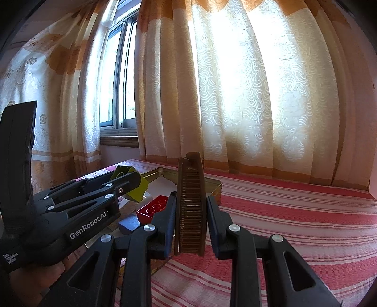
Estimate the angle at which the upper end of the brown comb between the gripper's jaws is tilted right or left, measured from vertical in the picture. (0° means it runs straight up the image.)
Right by 1 degree.
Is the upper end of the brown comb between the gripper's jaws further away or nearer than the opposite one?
Further away.
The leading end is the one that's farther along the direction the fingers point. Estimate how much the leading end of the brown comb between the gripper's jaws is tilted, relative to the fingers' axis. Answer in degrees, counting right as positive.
1
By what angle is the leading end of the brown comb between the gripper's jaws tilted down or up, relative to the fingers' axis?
Up by 37 degrees.
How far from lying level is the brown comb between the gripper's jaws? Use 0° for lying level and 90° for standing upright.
35 degrees.
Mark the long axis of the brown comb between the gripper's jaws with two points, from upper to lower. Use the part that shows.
(191, 152) and (190, 256)
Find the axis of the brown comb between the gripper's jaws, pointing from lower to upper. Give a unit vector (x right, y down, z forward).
(0.02, -0.74, 0.67)
